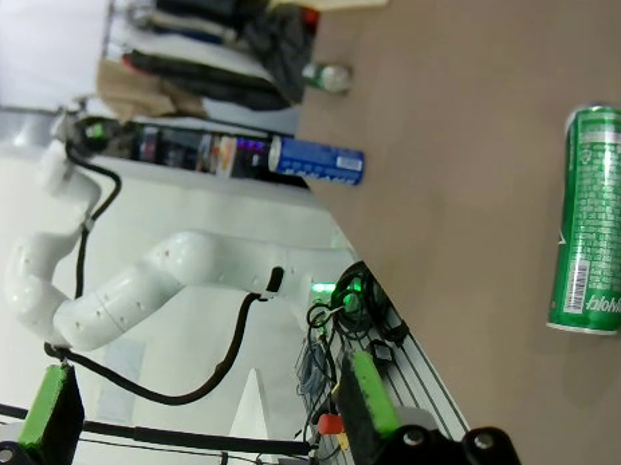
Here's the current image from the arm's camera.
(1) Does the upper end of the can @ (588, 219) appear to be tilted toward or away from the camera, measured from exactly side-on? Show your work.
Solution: Ends: upper (586, 106); lower (578, 331)
Axis, lower to upper (right, down, forward): (0.13, -0.99, 0.09)
Result: away
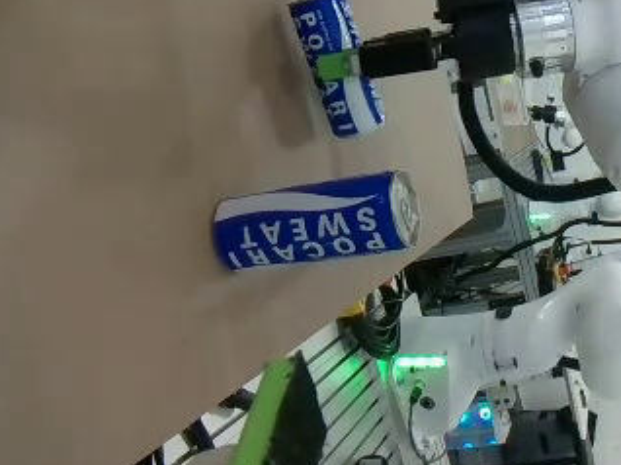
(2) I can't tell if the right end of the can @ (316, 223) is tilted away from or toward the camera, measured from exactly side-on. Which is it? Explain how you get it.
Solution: Ends: right (418, 209); left (213, 237)
Axis, left to right (right, down, forward): (0.89, -0.12, -0.43)
Result: toward
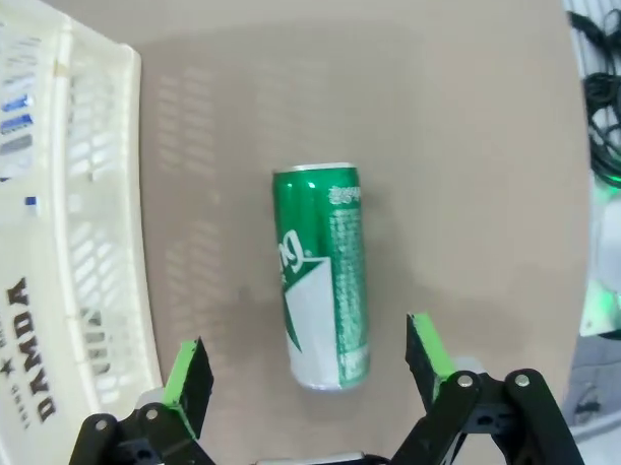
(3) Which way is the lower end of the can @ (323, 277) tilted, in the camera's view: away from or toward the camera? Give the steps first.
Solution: Ends: lower (330, 390); upper (314, 164)
Axis, upper to lower (right, down, forward): (0.08, 0.99, 0.12)
Result: away
